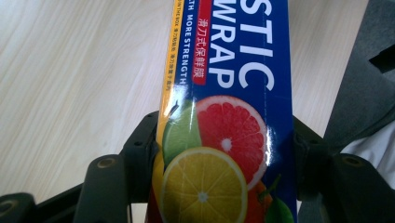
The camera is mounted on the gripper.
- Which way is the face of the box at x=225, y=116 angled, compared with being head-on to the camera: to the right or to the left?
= To the right
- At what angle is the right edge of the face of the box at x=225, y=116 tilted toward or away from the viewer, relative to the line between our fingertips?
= 5 deg away from the viewer
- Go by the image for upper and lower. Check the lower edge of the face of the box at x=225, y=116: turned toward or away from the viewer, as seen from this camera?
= Toward the viewer
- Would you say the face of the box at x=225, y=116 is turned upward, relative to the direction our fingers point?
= Yep
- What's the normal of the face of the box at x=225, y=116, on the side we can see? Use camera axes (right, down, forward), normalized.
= (0.09, -0.24, -0.97)
